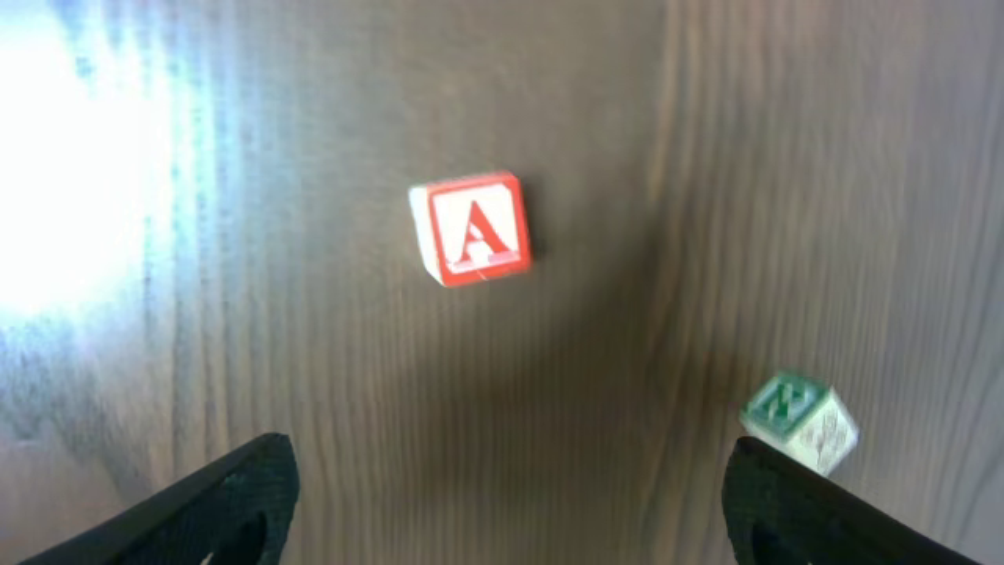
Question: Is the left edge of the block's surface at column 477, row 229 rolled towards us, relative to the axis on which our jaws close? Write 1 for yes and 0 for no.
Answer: 1

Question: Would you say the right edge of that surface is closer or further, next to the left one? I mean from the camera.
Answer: Further

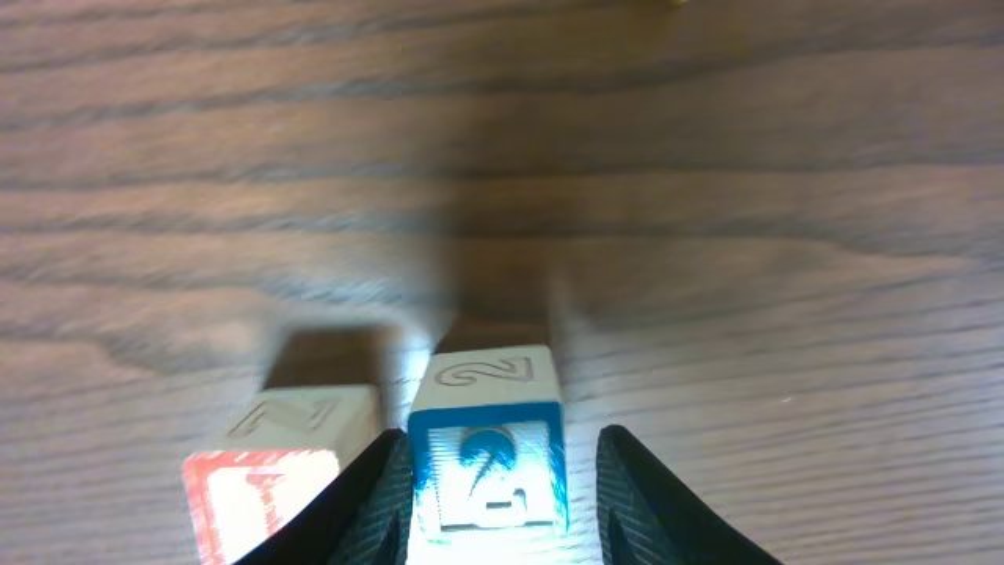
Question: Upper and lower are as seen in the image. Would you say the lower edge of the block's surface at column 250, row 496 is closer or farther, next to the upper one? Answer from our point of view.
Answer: Farther

